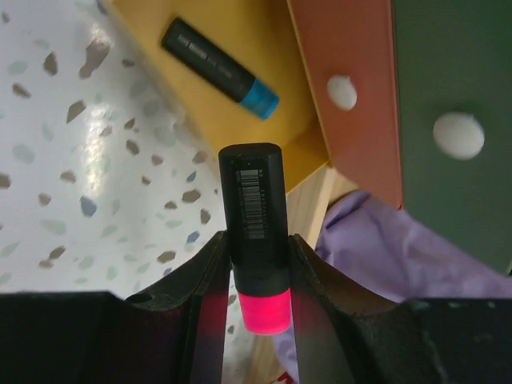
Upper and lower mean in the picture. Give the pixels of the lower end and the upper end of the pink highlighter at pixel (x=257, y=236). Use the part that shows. (x=266, y=334) and (x=248, y=143)
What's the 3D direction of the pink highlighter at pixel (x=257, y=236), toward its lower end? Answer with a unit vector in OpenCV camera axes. [0.09, 0.95, 0.31]
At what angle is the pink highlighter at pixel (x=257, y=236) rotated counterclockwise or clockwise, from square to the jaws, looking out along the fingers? Counterclockwise by 5°
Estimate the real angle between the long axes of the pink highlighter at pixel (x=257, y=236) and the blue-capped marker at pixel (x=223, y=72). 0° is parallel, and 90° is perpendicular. 55°
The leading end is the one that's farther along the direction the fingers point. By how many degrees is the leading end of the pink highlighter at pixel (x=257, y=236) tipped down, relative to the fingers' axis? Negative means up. -59
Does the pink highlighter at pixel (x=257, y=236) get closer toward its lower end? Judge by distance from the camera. No
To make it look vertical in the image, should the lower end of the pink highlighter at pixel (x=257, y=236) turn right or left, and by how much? Turn it left by 5°
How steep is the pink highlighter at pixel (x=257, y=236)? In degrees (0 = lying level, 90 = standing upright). 15°
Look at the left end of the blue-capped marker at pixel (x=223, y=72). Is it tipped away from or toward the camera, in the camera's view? Toward
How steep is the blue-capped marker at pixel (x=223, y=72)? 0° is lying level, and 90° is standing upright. 4°
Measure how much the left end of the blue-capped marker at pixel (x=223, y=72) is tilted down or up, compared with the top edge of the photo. Up by 37°
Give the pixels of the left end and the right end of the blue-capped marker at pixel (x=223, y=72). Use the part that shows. (x=167, y=30) and (x=274, y=110)
